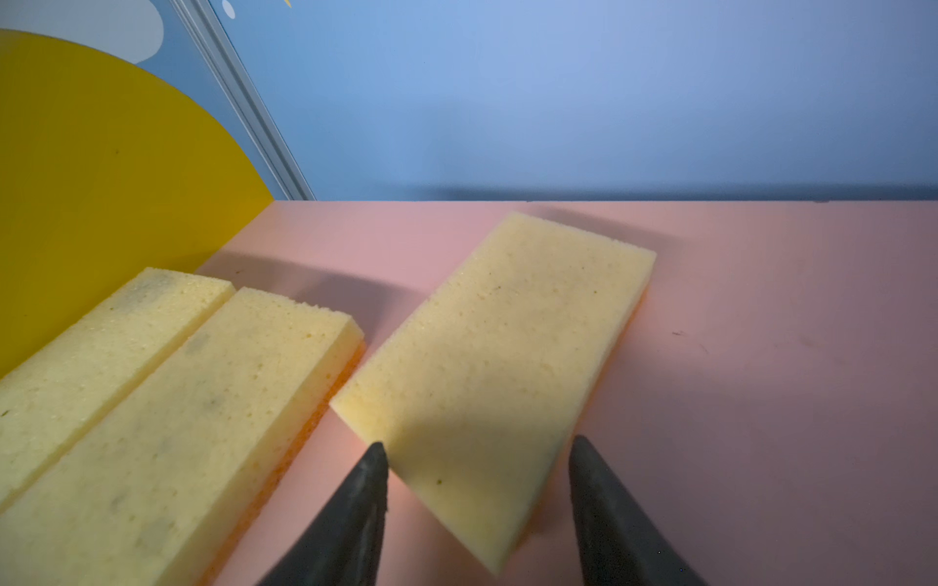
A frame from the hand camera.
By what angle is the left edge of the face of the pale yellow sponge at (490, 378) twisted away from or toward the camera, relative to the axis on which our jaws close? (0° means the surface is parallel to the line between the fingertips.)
Away by 8°.
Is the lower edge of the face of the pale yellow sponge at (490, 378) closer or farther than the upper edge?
Closer.
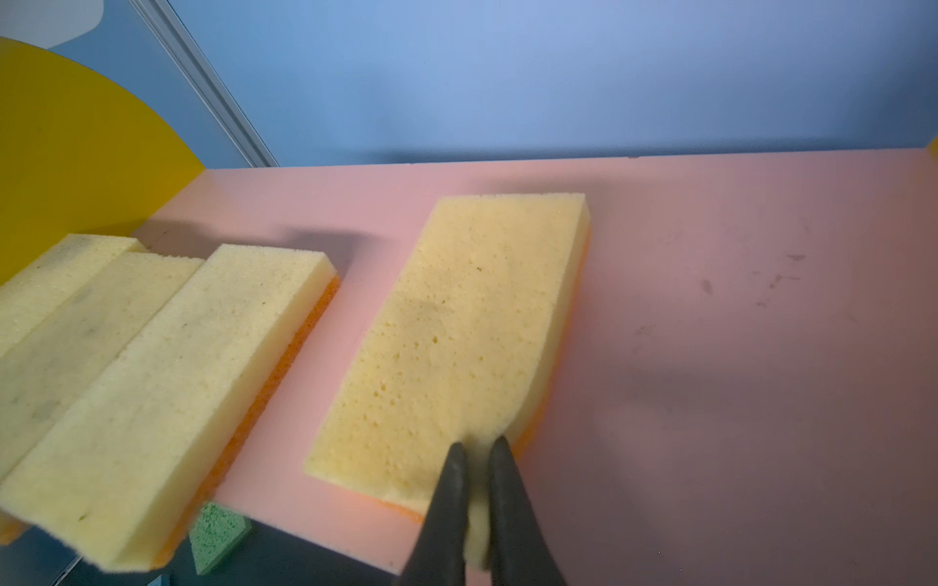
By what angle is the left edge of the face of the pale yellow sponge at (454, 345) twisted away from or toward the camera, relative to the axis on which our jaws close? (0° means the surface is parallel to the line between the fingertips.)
Away by 14°.
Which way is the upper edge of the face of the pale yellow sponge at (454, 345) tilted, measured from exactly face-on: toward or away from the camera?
Away.
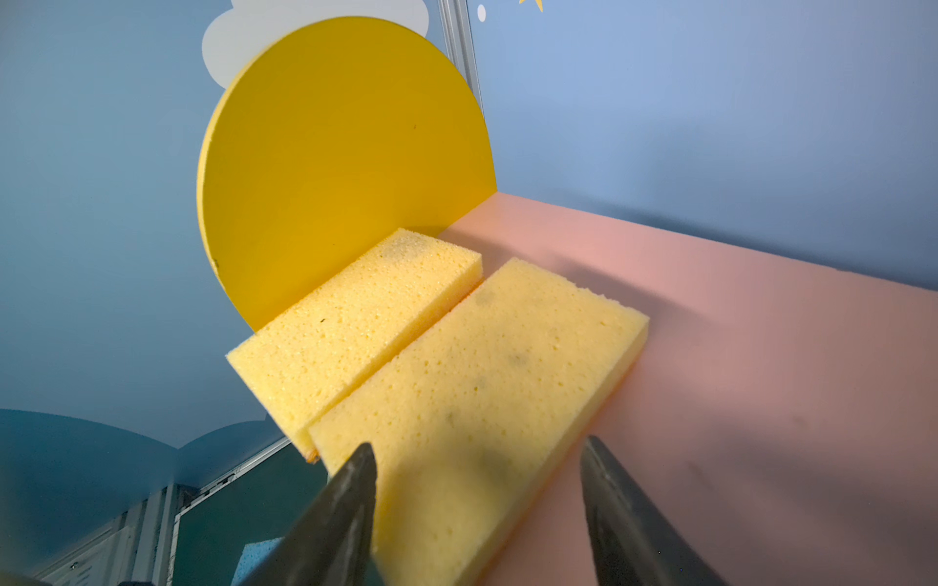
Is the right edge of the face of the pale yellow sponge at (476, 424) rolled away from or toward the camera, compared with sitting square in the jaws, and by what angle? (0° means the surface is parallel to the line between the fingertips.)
Toward by 11°.
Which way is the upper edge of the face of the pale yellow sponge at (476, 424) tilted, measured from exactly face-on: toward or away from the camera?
Away.
